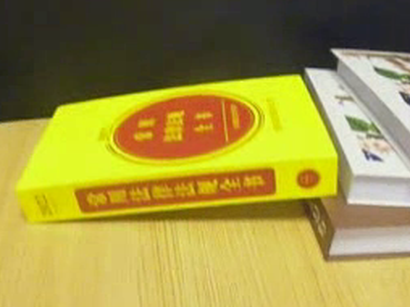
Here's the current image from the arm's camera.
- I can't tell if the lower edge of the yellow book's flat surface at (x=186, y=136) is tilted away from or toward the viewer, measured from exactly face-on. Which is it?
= Toward
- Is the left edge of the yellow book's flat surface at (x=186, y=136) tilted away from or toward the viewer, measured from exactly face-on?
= Away
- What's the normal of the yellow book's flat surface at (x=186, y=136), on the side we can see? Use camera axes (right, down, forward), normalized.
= [-0.15, -0.83, -0.53]
